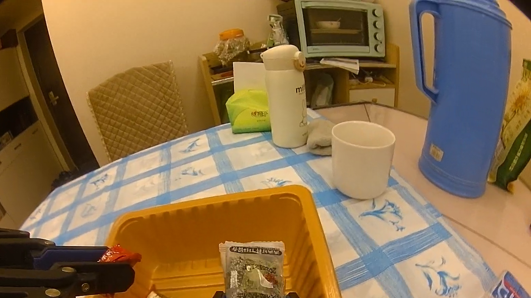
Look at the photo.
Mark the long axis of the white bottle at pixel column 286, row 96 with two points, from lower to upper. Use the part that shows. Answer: column 290, row 148 and column 281, row 45
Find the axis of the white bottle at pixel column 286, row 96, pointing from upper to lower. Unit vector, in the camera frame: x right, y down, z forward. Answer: x=0.10, y=0.89, z=0.44
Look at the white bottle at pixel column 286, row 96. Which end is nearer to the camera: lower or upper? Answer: The upper end.
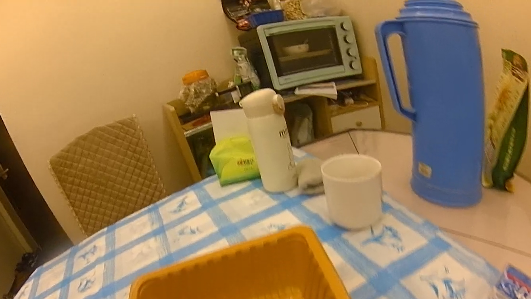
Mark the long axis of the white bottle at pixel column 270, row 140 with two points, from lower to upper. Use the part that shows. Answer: column 283, row 191 and column 257, row 90
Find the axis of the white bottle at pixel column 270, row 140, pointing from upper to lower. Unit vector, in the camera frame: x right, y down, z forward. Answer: x=0.22, y=0.92, z=0.32
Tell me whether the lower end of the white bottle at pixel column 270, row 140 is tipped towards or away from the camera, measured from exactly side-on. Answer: Away from the camera.
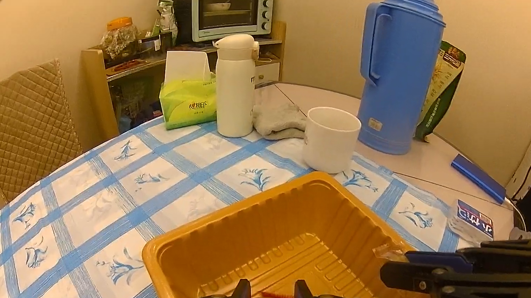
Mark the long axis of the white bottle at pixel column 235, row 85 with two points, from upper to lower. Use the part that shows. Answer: column 239, row 34 and column 233, row 137
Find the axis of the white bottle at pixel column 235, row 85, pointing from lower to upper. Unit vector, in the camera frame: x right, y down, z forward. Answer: x=0.09, y=-0.86, z=-0.51
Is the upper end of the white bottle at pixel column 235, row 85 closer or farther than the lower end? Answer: Closer.
